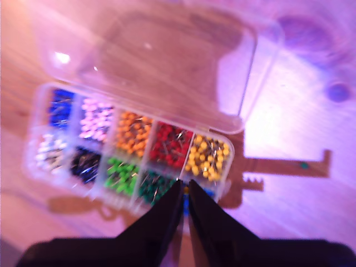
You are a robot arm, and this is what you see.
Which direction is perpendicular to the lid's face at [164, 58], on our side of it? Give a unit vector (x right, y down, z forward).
x=-0.16, y=0.15, z=-0.98
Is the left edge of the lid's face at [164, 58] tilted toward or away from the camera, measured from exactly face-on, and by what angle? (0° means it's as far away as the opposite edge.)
12° away
